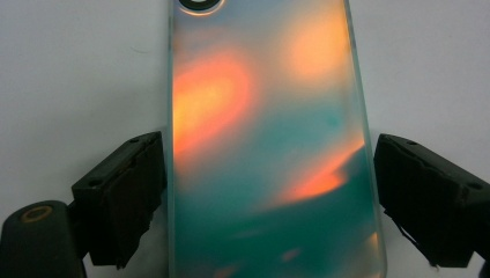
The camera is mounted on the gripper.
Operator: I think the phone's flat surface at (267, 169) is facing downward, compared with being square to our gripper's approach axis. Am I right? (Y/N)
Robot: N
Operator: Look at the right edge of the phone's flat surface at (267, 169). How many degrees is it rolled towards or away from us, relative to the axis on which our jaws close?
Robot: 1° away
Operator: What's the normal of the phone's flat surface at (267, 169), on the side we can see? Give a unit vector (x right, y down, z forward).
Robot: x=0.02, y=-0.13, z=-0.99
